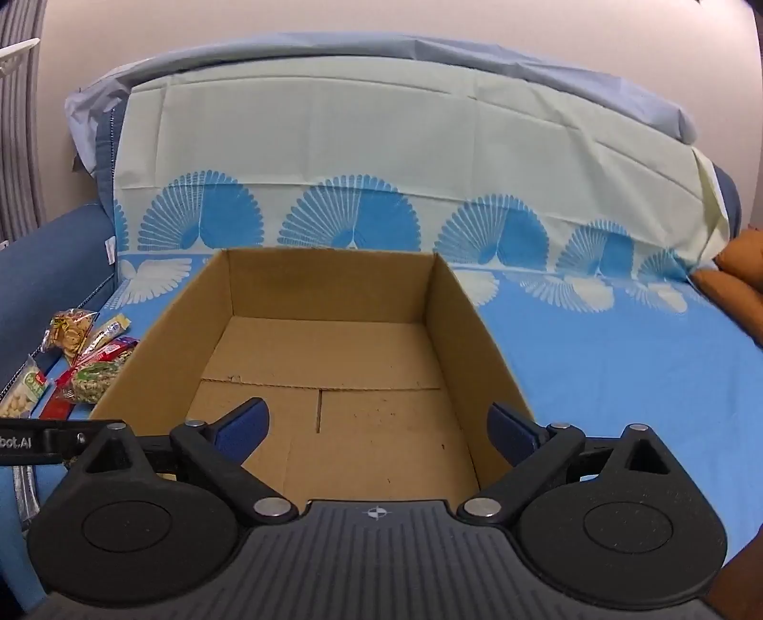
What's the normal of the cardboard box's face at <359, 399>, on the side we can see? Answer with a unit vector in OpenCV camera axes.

x=0.07, y=-0.86, z=-0.51

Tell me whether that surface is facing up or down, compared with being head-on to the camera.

Up

